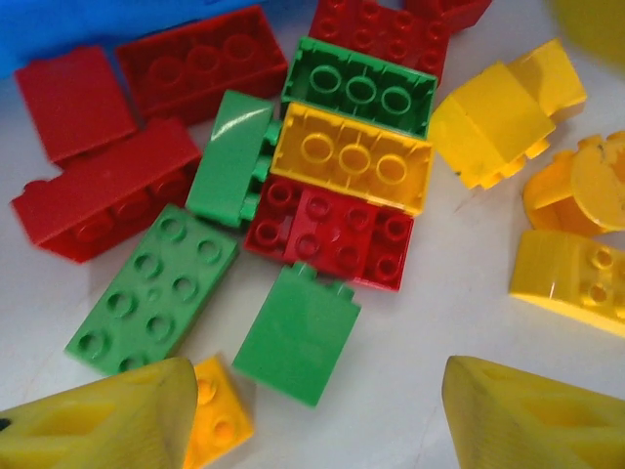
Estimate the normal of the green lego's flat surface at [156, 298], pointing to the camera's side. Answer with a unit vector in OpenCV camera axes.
[0.12, -0.20, -0.97]
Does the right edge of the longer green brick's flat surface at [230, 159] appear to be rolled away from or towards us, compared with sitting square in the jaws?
away
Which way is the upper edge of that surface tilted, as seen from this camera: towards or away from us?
away
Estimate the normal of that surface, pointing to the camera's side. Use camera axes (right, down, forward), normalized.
[0.13, -0.19, -0.97]
